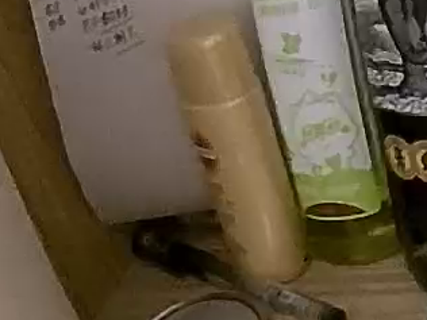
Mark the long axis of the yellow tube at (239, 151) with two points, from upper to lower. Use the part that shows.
(202, 18) and (286, 282)
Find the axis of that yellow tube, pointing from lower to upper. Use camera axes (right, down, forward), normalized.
x=-0.36, y=-0.86, z=-0.36
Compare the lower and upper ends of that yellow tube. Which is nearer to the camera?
upper
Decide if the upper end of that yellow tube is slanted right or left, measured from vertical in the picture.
left
